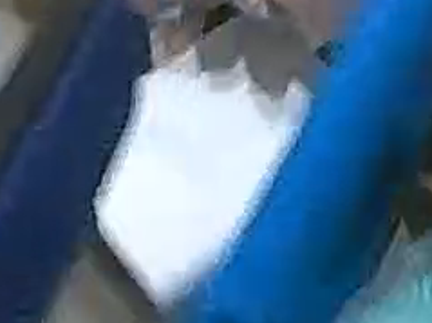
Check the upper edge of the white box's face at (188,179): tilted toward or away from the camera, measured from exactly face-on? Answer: Away from the camera
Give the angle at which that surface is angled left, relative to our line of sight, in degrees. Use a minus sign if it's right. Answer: 14
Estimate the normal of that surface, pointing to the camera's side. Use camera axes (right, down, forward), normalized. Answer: x=-0.19, y=-0.42, z=-0.89
